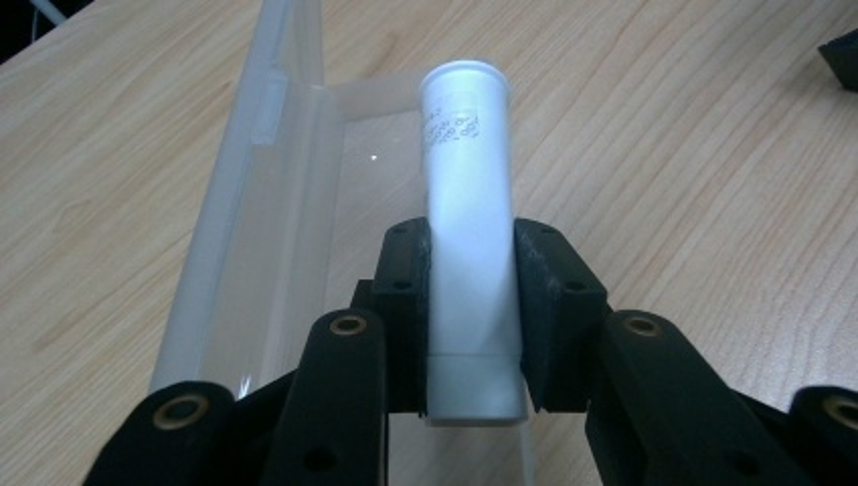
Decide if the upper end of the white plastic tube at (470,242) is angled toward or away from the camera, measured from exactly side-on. away
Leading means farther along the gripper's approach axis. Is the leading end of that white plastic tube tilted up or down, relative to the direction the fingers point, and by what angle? up by 53°
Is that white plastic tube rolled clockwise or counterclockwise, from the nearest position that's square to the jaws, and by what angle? 0°
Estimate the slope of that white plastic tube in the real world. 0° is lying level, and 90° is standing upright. 9°
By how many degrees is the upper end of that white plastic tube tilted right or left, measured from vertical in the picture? left by 2°
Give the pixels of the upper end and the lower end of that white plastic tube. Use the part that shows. (464,60) and (476,424)
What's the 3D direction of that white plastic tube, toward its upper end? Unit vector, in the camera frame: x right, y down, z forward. (0.00, -0.94, 0.33)
